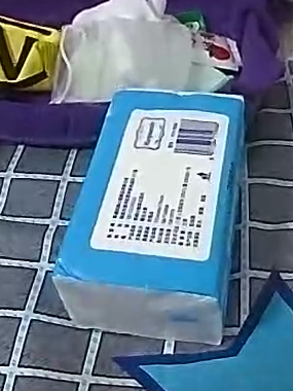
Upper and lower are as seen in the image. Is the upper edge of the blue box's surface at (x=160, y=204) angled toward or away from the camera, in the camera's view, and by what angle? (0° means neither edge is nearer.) 40° away from the camera.
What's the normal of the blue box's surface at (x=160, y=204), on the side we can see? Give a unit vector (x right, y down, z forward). x=-0.07, y=-0.65, z=-0.76
